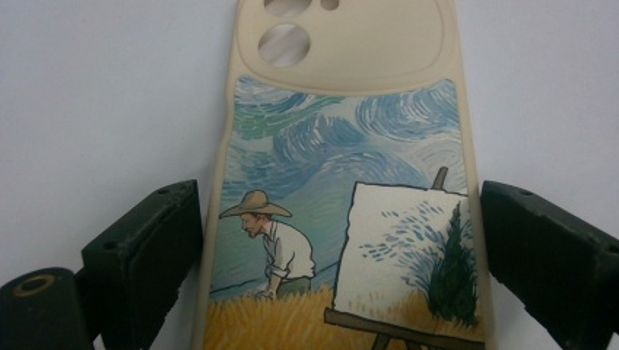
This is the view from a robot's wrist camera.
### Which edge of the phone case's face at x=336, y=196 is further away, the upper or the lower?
upper

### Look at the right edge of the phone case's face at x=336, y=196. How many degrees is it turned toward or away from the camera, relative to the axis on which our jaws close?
2 degrees toward

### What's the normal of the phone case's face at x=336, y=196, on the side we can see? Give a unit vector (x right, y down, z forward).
(-0.04, -0.31, -0.95)

